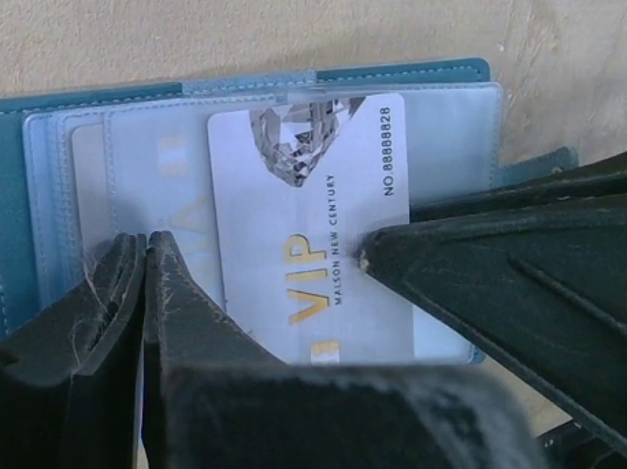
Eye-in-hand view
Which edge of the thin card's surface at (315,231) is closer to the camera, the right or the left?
The left edge.
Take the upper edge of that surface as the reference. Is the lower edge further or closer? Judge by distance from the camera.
Further.
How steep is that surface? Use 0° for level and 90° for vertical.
16°.
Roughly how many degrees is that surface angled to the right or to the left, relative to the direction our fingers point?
11° to the right.
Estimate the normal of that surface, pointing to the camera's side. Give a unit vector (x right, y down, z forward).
[0.38, 0.33, -0.87]
